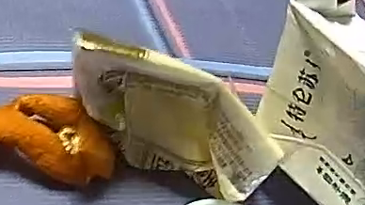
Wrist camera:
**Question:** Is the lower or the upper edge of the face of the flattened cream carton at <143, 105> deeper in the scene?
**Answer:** lower

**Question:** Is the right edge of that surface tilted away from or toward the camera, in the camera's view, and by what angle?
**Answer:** 0 degrees

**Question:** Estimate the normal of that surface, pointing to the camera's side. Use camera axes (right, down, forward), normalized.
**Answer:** x=0.05, y=0.61, z=-0.79

